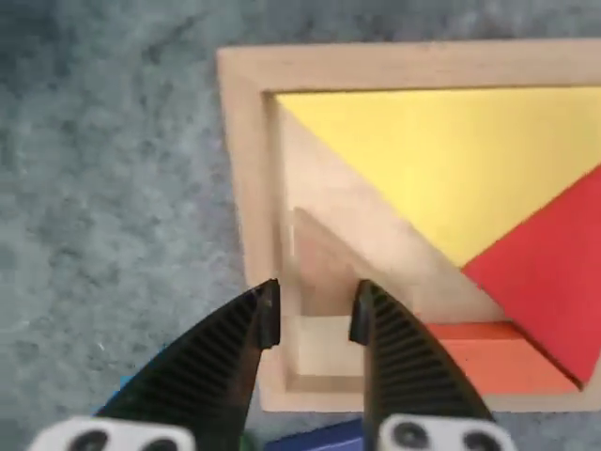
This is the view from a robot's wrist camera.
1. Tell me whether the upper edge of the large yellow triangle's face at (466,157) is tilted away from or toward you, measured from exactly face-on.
Toward me
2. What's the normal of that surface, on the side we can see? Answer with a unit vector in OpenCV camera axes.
[0.01, 0.45, -0.89]
